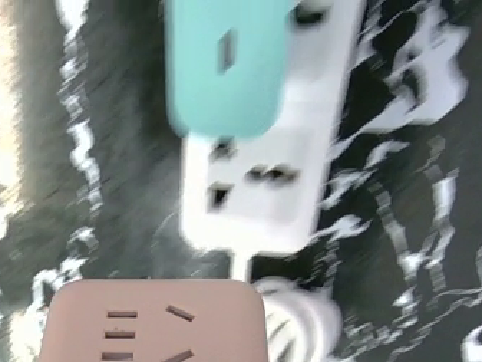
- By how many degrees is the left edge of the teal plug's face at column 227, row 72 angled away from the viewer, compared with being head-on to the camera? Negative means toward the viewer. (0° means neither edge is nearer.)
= 4
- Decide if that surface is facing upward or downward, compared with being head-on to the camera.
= downward
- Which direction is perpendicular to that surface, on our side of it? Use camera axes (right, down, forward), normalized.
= [-0.04, 0.40, -0.91]
